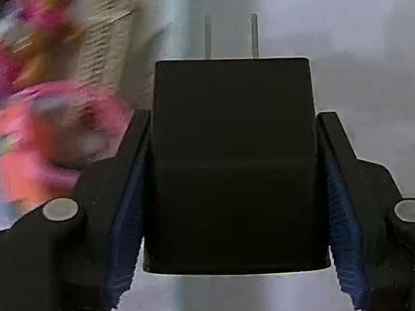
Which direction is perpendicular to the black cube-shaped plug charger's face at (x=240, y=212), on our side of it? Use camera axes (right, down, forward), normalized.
(-0.06, 0.10, -0.99)
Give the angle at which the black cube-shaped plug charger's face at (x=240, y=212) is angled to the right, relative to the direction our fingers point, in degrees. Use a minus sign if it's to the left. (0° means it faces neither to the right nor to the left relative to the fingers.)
-1
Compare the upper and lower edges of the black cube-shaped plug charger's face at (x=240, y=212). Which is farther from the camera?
Lower.
